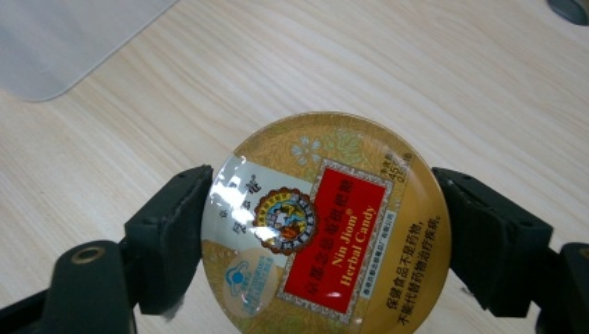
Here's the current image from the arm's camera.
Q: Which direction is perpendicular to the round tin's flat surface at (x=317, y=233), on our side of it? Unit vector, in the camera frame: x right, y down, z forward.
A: [-0.02, -0.11, -0.99]
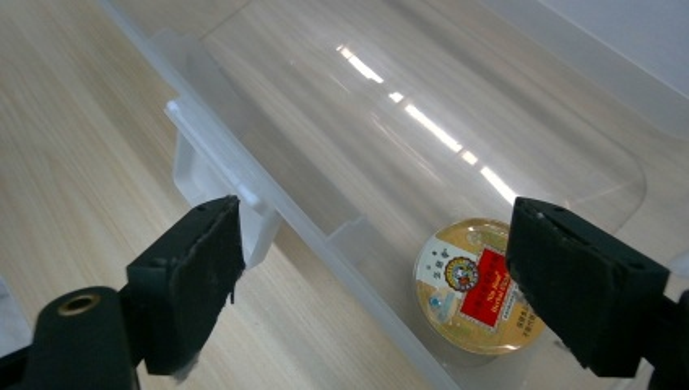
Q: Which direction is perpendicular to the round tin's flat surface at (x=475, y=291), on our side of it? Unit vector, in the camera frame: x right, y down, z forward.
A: [-0.10, -0.31, -0.95]
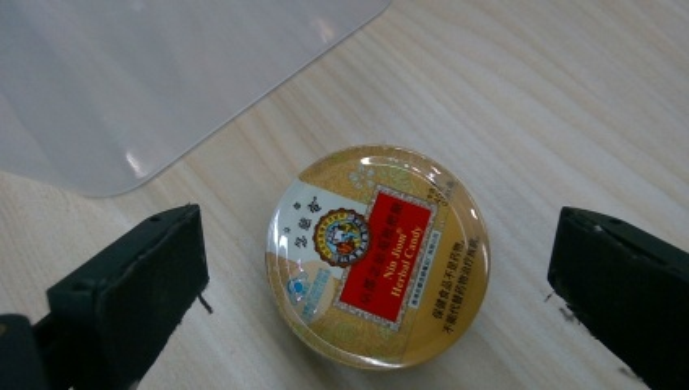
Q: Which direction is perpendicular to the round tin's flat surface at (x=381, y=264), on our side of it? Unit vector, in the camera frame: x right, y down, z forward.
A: [0.00, -0.23, -0.97]
